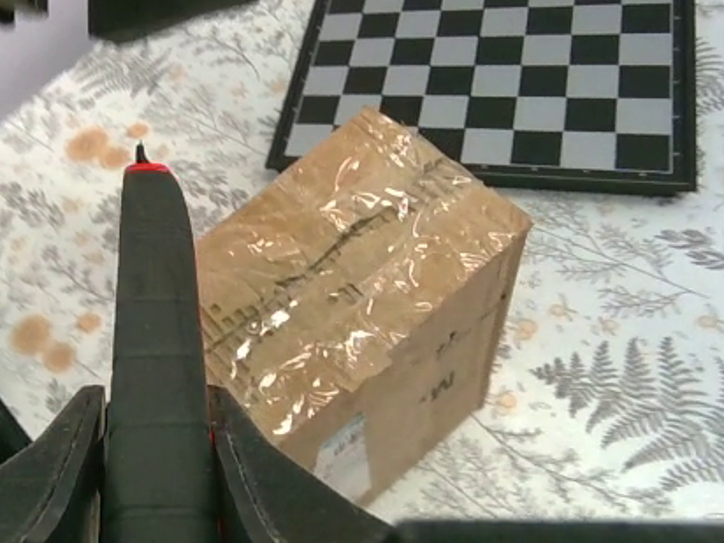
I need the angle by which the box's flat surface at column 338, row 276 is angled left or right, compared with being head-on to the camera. 7 degrees left
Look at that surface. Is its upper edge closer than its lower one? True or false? false
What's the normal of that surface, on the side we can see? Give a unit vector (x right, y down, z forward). (-0.07, -0.53, -0.84)
